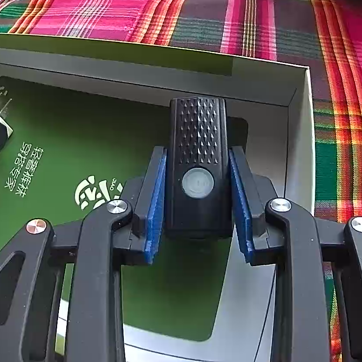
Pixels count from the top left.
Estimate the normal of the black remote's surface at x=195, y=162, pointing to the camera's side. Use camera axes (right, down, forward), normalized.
[-0.06, -0.28, -0.96]
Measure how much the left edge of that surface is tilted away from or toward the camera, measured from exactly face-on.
away from the camera by 1 degree
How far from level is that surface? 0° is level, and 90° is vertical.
1 degree
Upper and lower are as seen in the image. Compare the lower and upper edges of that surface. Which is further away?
the upper edge
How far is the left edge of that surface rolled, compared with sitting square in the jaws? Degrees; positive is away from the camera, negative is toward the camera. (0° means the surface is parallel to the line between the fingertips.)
1
